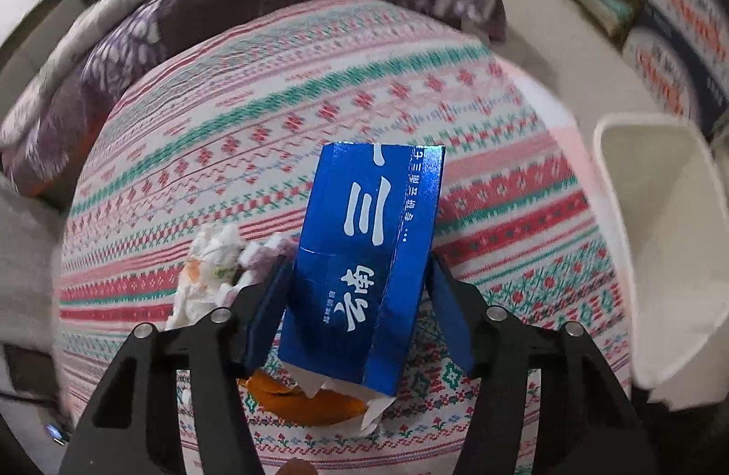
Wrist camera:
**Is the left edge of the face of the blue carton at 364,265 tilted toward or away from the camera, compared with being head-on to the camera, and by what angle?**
away from the camera by 11°

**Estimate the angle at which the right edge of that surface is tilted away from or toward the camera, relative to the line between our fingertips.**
toward the camera by 13°

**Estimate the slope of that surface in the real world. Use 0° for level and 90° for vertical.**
9°

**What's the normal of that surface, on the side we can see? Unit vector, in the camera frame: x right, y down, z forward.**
(-0.20, -0.09, -0.98)

